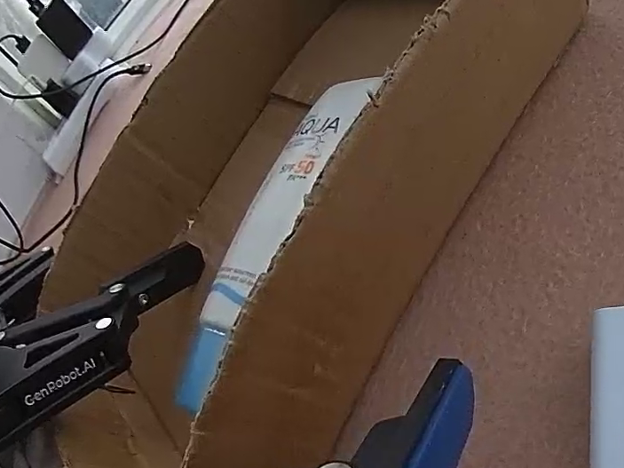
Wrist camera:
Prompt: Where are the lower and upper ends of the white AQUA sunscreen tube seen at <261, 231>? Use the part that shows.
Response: <181, 407> and <364, 65>

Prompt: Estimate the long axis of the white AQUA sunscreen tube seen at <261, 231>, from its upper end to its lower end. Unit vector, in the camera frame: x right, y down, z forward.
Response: [-0.46, 0.84, -0.28]

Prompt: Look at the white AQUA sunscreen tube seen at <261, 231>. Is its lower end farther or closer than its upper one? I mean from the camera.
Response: Closer.

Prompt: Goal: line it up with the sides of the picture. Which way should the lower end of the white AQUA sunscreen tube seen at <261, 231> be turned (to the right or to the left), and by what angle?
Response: Turn it right by 28 degrees.

